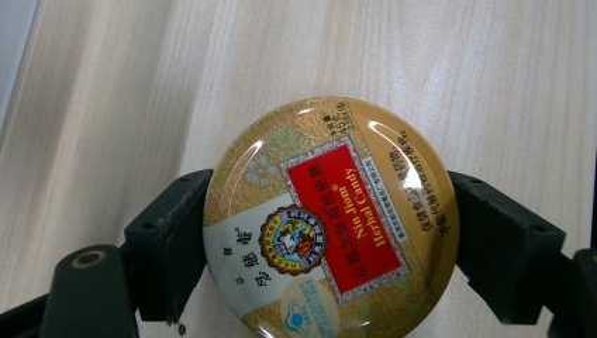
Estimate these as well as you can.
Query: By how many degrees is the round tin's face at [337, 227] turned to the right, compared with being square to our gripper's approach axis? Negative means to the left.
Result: 0
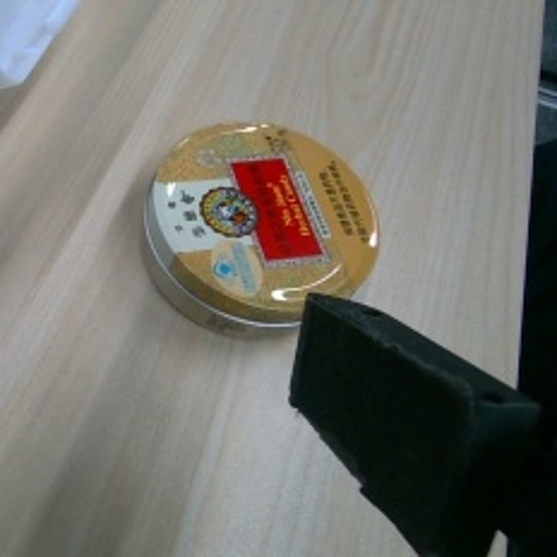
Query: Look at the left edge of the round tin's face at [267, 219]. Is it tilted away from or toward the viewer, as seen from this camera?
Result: toward
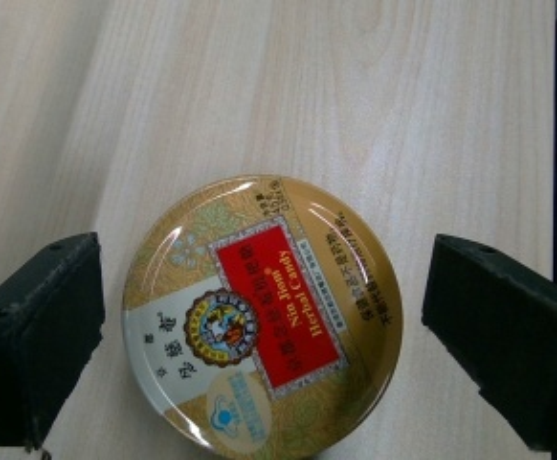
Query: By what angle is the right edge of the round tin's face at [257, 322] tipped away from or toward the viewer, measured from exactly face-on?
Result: away by 8 deg
